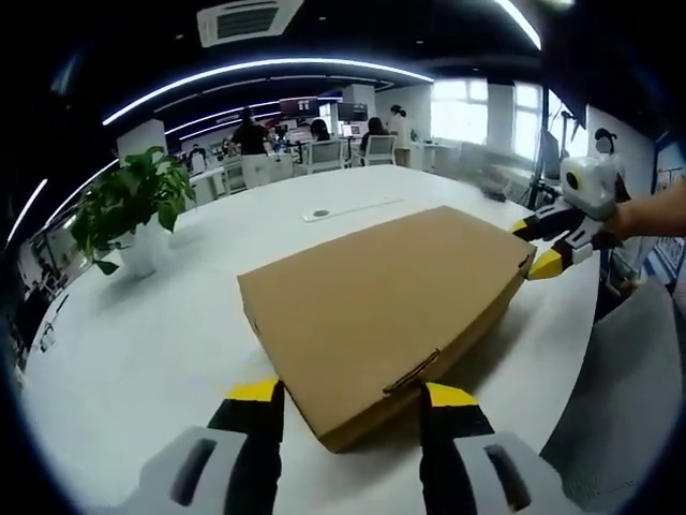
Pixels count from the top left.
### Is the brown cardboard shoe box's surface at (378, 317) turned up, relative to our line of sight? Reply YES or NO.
YES

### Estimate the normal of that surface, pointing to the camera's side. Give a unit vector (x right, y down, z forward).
[-0.09, -0.83, -0.55]

